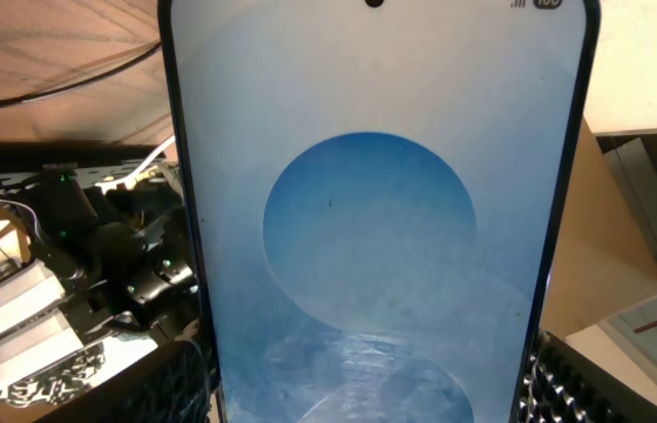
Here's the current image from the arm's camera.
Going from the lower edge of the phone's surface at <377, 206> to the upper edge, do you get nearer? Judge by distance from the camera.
Yes.
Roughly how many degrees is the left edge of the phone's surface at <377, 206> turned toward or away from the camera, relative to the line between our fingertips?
Away from the camera by 1°.
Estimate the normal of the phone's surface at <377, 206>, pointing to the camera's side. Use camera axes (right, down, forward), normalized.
x=-0.12, y=0.33, z=-0.94
